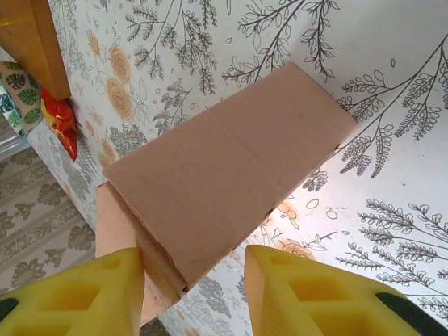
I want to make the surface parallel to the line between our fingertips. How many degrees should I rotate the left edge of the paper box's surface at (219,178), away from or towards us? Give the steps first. Normal (right, down, forward): (0.32, -0.46, -0.83)
Line between the fingertips: (0.99, -0.02, 0.10)
Result: Turn it 15 degrees away from us
